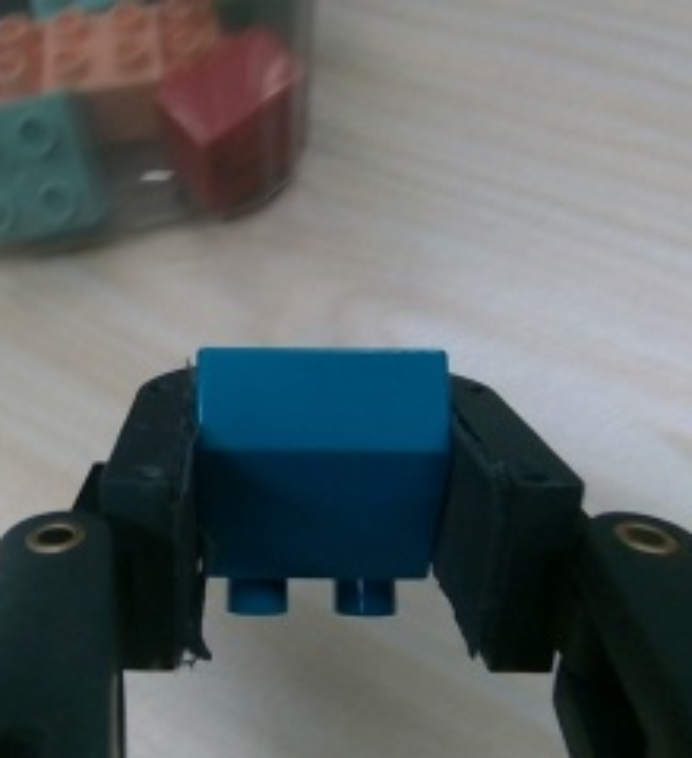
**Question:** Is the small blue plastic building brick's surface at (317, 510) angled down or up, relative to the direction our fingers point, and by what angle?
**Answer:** Down by 5 deg.

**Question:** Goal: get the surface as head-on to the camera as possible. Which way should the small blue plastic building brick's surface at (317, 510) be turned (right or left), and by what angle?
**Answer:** Turn it left by 3 deg.

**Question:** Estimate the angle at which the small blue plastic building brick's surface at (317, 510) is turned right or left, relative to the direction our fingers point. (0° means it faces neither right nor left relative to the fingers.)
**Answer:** Left by 2 deg.

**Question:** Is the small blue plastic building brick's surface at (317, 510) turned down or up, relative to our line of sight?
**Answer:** Down.

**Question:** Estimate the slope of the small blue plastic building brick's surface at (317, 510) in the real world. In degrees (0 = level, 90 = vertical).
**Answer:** 45 deg.

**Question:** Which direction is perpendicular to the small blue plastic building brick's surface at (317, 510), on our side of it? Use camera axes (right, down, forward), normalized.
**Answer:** (0.09, 0.39, -0.92)

